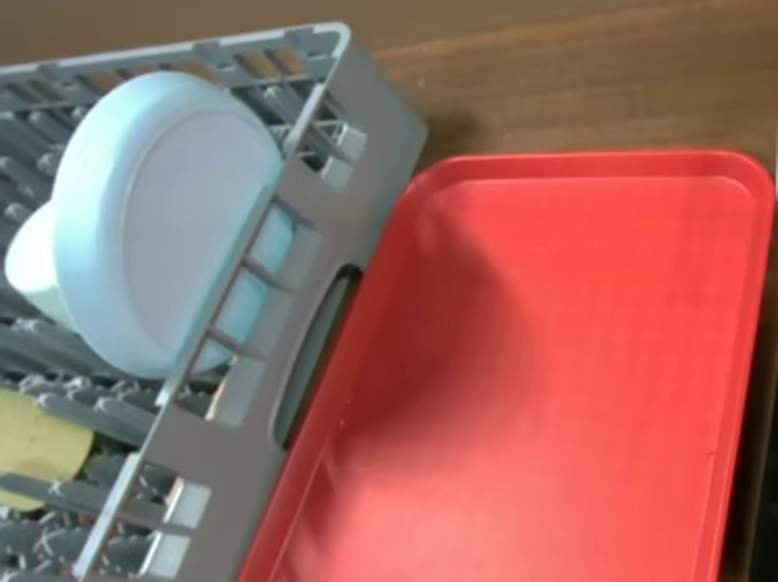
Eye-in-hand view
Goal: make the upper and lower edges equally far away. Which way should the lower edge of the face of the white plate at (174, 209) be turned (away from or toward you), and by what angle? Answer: Turn it 8 degrees toward me.
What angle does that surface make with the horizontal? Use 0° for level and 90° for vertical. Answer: 75 degrees.
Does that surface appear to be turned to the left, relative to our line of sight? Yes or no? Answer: No.
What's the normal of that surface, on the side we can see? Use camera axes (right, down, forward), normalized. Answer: [0.89, 0.13, -0.43]
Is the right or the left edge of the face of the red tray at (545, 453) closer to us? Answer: Right.
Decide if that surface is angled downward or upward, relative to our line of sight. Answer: Up.
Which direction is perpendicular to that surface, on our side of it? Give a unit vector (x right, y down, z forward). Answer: [-0.53, -0.52, -0.67]
